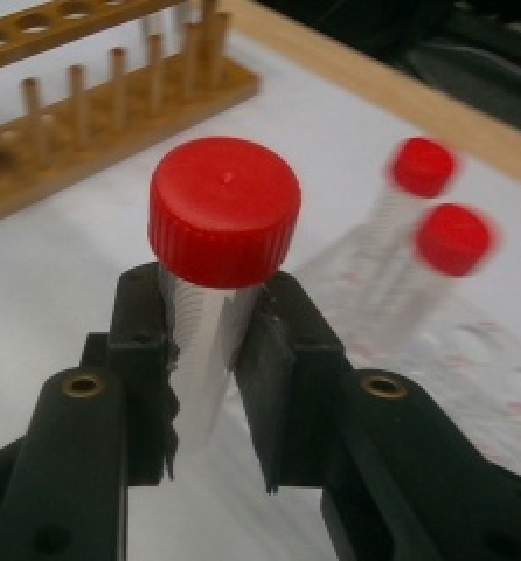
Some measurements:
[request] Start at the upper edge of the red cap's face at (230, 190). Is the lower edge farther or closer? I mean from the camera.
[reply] Closer.
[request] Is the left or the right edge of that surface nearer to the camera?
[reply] Left.
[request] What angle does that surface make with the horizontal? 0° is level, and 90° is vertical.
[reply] 2 deg.
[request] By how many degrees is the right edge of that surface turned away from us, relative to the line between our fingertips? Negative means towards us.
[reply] 3
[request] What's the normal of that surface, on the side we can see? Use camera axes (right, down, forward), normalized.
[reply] x=0.22, y=-0.58, z=-0.78
